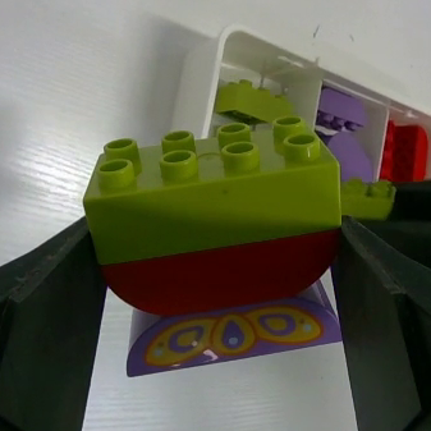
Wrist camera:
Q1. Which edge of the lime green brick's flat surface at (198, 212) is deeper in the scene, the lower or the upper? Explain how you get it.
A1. Normal (right, down, forward): [0.06, 0.50, -0.86]
Result: The lower edge

